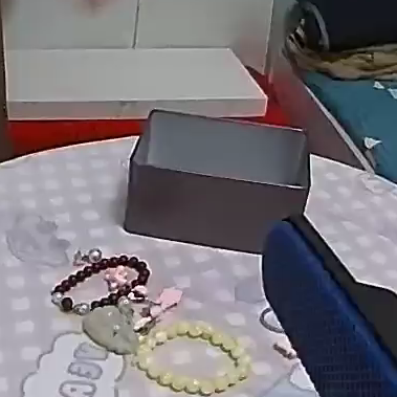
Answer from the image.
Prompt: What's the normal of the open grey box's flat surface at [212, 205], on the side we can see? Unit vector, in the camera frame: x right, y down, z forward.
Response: x=-0.13, y=0.55, z=-0.82

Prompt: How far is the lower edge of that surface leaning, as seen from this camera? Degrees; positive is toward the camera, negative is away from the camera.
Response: -34

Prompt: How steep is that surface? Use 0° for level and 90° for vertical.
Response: 90 degrees

